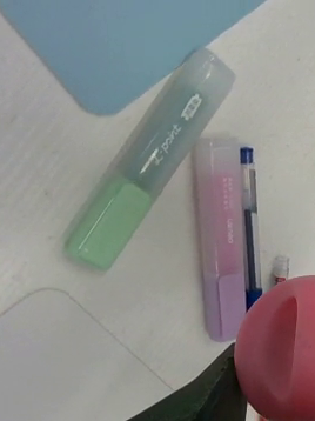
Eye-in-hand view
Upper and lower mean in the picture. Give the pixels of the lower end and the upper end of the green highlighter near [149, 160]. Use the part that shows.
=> [80, 262] and [218, 58]
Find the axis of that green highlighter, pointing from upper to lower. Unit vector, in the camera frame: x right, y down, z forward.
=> (-0.55, 0.84, -0.02)
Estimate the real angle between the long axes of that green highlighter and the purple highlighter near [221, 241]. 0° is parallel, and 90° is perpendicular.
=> 38°
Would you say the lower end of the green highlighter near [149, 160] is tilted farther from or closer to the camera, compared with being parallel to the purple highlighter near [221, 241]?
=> closer
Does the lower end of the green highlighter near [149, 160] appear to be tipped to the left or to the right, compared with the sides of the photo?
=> left
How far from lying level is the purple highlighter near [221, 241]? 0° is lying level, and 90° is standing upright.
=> 3°
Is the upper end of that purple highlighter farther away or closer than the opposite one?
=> closer
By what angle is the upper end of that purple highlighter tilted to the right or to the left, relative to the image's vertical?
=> left by 2°
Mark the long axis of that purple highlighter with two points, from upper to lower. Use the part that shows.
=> [217, 138] and [226, 341]
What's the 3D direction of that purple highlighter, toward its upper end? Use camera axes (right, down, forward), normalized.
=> (-0.06, -0.98, -0.17)
